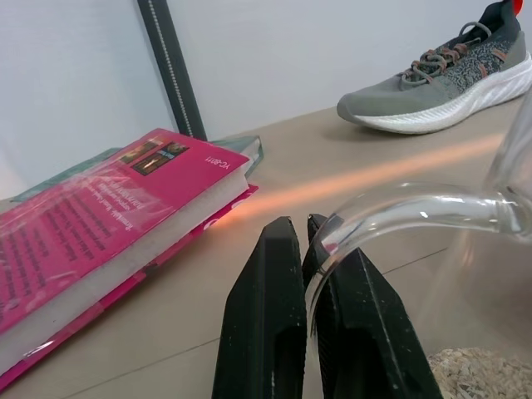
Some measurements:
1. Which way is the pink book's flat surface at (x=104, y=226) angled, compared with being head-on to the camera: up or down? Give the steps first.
Normal (right, down, forward): [-0.26, -0.78, -0.57]
Result: Up.
